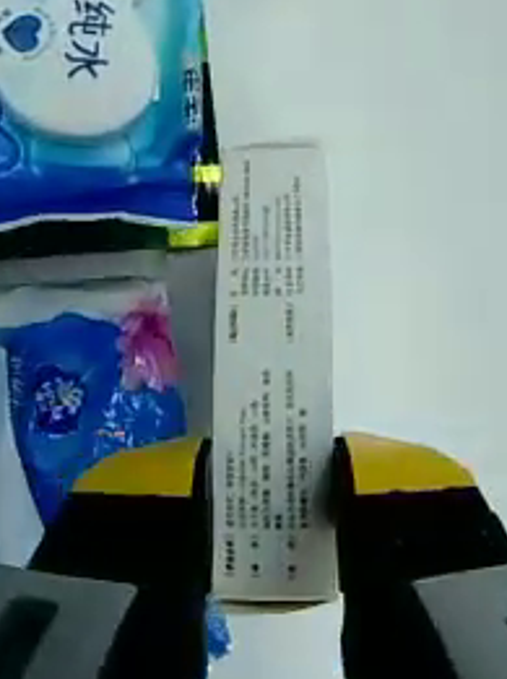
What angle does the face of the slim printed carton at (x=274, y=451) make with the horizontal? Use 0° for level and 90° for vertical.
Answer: 17 degrees.
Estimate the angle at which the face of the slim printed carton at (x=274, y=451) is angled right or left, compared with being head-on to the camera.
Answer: 3 degrees left.
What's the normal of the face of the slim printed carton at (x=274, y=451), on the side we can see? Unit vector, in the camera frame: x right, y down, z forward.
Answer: [-0.09, -0.31, -0.95]
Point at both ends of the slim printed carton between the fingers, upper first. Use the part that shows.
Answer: (x=270, y=144) and (x=273, y=605)
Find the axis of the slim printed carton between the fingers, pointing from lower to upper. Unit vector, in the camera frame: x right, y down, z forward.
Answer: [0.01, -0.96, 0.29]
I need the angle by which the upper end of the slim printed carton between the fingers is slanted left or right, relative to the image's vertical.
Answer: 0 degrees.
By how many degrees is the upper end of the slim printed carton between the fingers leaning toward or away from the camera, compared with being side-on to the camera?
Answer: 16 degrees away.
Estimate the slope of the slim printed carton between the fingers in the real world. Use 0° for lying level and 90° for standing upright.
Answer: 13 degrees.
